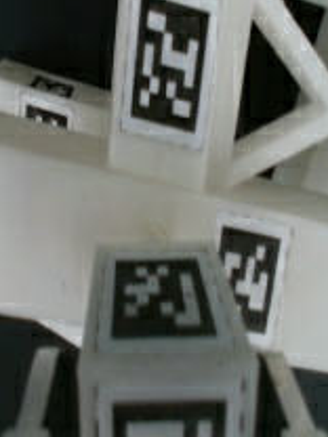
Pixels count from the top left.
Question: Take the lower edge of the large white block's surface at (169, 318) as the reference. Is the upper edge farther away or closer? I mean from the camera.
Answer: farther away

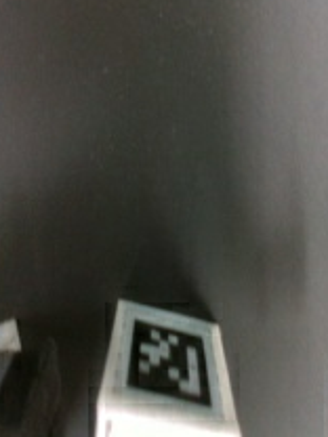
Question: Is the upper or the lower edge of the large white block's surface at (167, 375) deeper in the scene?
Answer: upper

